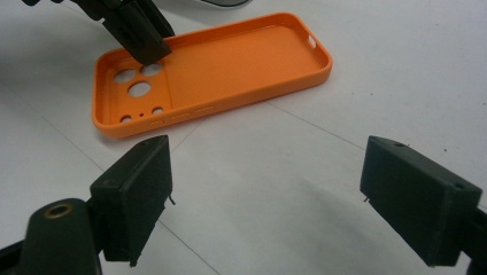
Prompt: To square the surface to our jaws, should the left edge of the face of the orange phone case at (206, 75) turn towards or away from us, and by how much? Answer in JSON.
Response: {"turn": "towards", "degrees": 4}

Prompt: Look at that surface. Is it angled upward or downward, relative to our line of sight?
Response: Up.

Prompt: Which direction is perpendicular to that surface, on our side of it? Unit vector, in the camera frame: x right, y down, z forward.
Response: [-0.06, -0.54, -0.84]

